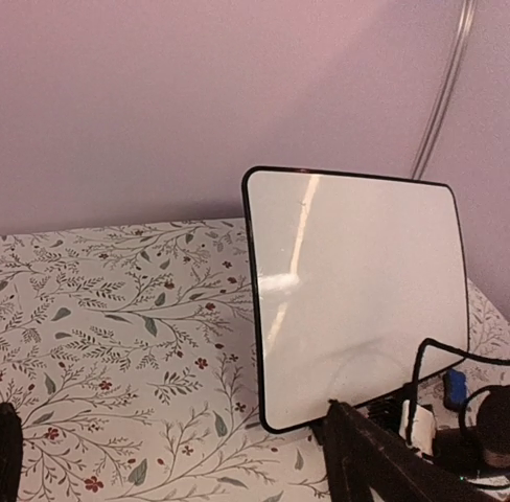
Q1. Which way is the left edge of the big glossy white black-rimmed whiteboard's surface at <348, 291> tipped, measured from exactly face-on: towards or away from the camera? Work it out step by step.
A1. Normal (right, down, forward): x=0.45, y=-0.13, z=-0.89
Result: towards

